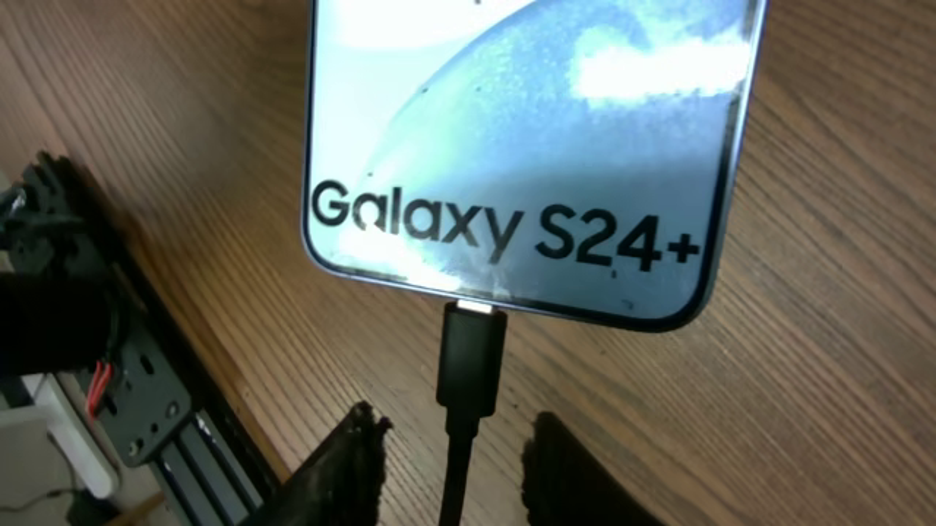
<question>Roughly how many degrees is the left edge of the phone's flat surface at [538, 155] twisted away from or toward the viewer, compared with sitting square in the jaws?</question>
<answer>16 degrees away from the viewer</answer>
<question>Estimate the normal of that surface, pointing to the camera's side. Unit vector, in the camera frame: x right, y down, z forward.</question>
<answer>x=-0.27, y=0.10, z=-0.96</answer>
